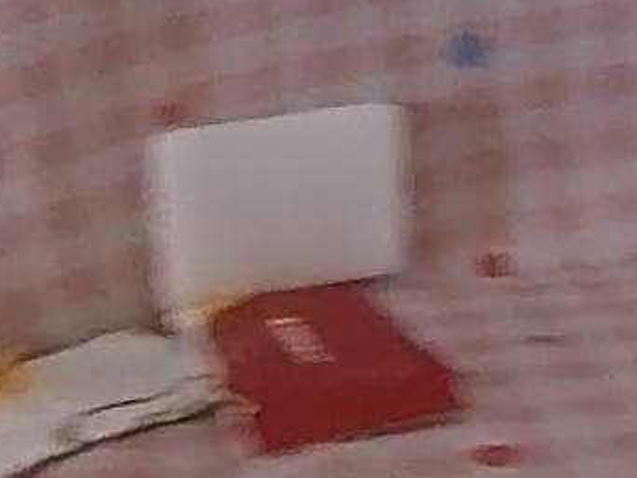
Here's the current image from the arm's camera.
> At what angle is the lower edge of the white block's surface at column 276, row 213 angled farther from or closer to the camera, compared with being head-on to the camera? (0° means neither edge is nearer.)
5 degrees farther from the camera
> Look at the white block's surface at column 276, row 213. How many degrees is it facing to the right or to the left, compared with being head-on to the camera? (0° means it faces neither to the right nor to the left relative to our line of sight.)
4 degrees to the right
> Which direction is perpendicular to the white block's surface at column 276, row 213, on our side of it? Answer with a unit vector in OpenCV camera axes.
x=0.11, y=0.11, z=-0.99
